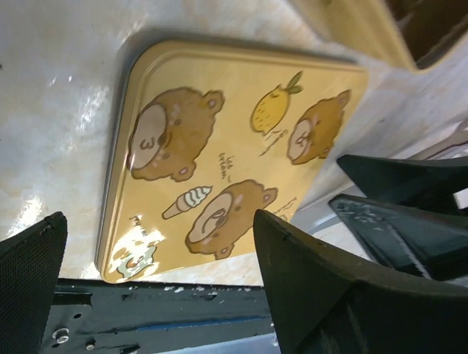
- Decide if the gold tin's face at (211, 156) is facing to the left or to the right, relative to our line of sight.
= Right.
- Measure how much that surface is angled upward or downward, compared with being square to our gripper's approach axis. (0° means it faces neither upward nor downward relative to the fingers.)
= 8° up.
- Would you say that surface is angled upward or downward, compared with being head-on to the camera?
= Down.
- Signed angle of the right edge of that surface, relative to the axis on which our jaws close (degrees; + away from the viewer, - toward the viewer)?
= 25
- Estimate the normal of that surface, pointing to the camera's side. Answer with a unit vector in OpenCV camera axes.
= [0.56, 0.61, -0.56]
